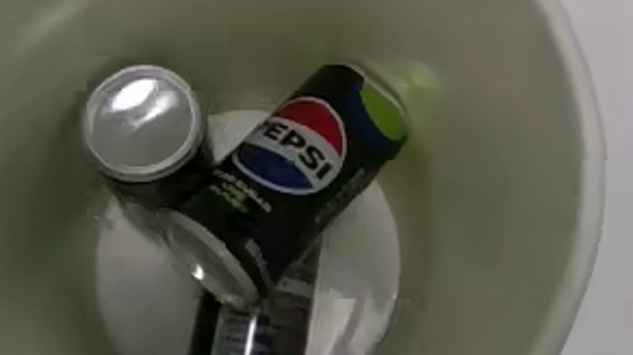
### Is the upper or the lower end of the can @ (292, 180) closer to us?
lower

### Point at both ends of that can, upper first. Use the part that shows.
(381, 85) and (198, 279)

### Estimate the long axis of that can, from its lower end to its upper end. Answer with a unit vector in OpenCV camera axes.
(0.66, -0.70, 0.28)

